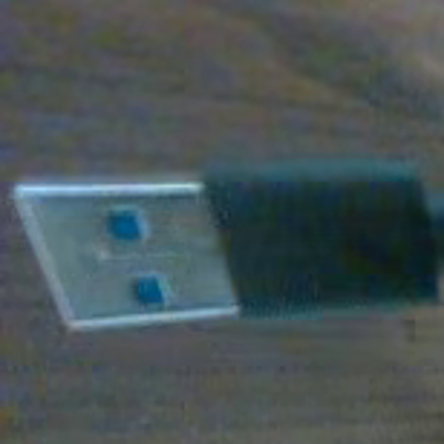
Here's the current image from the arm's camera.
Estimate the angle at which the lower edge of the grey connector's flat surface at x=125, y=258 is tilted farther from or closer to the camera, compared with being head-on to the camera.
closer by 8°
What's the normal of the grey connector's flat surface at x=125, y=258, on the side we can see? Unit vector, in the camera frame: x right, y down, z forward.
(0.03, -0.17, -0.99)
